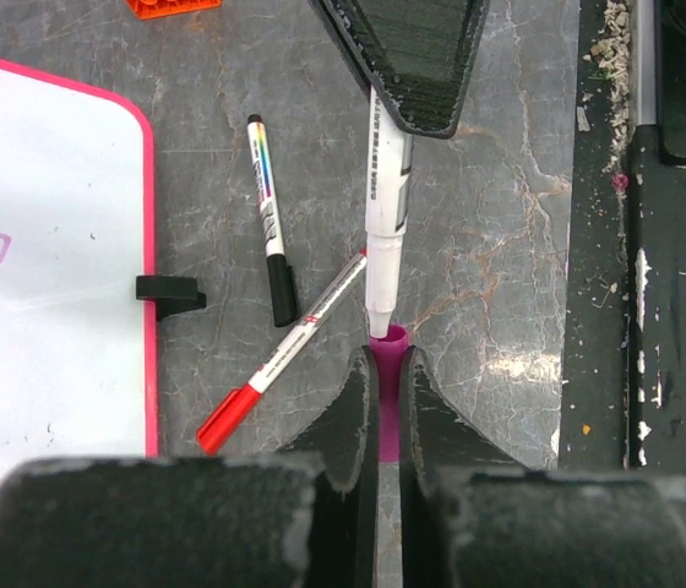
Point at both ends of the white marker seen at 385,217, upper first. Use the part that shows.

392,89 and 380,337

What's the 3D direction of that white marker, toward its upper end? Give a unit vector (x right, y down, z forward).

[0.01, -0.88, -0.48]

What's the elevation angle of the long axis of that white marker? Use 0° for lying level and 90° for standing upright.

45°

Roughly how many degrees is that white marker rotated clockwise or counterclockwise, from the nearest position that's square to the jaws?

clockwise by 4°

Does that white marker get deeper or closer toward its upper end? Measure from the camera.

closer

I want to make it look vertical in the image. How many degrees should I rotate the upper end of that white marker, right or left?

turn it left by 3°

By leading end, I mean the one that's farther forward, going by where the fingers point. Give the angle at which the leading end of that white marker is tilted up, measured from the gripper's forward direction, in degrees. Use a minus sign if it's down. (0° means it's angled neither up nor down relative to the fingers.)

68

